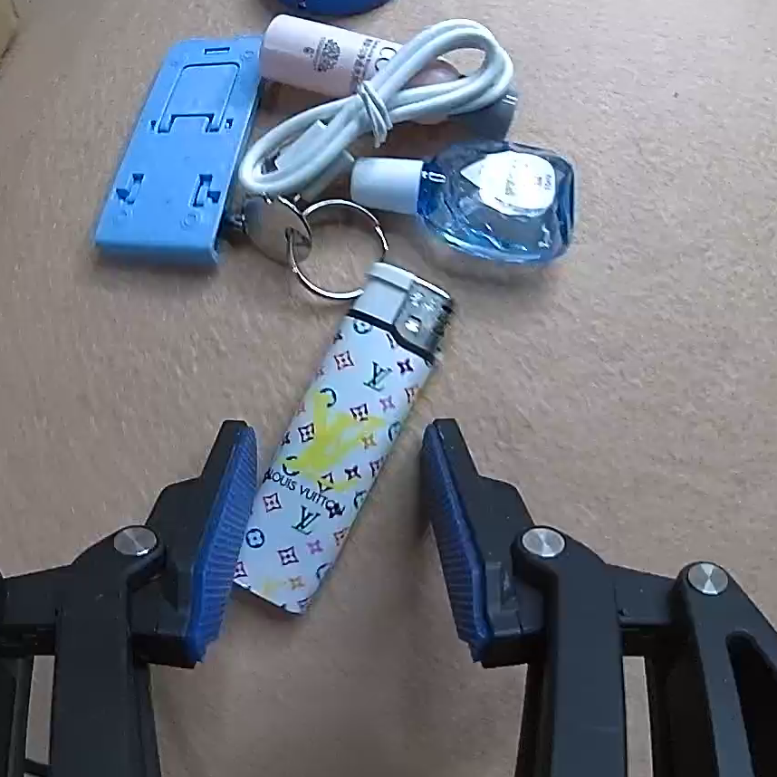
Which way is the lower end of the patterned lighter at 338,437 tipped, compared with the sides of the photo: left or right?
Left

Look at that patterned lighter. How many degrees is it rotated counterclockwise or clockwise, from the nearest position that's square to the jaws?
28° clockwise

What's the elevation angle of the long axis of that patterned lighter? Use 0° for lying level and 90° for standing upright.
0°

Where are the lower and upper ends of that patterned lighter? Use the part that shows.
260,598 and 412,273

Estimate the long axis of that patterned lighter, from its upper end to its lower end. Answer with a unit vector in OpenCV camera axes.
x=-0.40, y=0.91, z=-0.13

